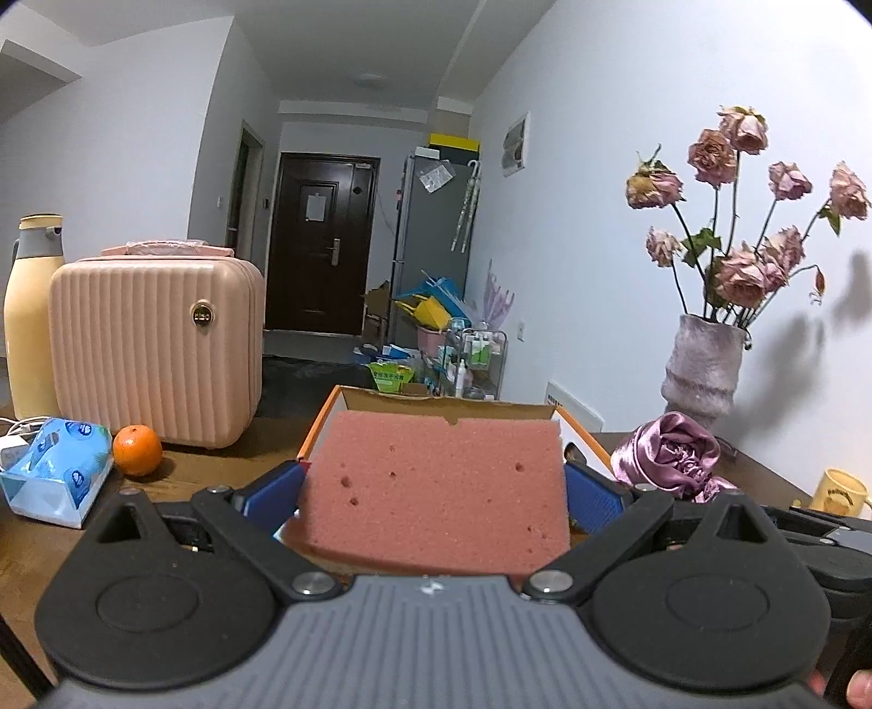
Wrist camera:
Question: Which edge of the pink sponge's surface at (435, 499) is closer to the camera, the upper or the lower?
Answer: lower

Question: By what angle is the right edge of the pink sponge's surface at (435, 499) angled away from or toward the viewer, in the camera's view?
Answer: 3 degrees toward

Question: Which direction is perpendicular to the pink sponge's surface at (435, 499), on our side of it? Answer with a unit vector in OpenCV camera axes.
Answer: x=-0.04, y=-0.79, z=-0.62

